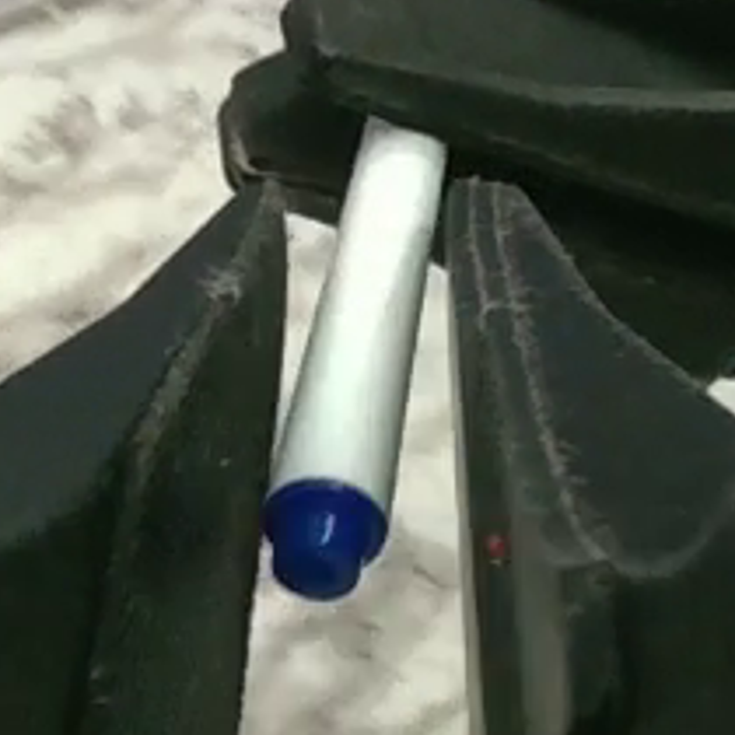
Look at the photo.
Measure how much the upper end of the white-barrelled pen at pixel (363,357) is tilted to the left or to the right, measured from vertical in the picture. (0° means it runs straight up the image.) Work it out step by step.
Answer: Ends: upper (406,128); lower (318,600)
Result: 10 deg right
